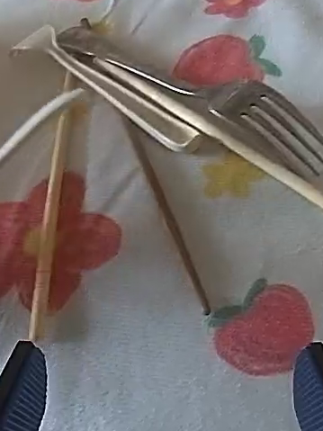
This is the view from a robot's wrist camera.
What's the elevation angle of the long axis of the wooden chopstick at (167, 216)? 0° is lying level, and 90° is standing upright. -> 0°
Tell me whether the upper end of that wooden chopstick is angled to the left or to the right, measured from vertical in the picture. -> To the left
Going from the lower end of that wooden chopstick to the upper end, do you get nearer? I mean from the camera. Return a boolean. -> False
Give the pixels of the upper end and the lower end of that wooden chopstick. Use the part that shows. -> (126, 117) and (209, 315)
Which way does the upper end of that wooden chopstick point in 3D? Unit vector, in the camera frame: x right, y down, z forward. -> [-0.30, -0.72, 0.62]
